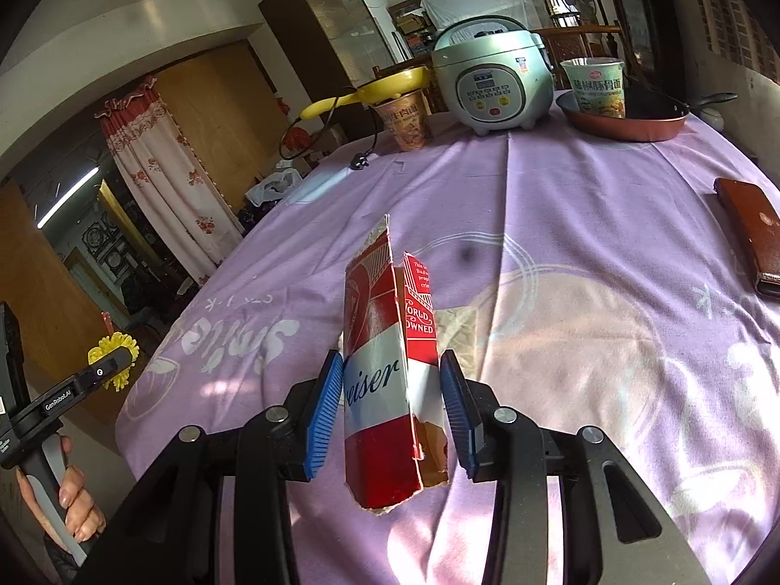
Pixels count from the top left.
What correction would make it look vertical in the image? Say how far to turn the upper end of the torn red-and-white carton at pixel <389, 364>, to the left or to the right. Turn it 5 deg right.
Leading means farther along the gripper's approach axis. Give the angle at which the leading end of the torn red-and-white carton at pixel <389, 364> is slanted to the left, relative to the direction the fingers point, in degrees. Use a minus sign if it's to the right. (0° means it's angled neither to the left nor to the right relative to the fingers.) 6
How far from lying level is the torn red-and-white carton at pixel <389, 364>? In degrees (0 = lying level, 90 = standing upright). 11 deg.
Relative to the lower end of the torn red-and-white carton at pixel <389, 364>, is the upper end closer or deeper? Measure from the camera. Deeper.
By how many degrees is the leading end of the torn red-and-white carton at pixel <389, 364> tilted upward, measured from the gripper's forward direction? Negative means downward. 36
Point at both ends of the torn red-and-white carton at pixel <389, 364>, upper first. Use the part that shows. <378, 216> and <402, 509>
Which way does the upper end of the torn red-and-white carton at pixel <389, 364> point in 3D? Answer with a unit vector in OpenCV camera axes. [-0.07, -0.80, 0.60]
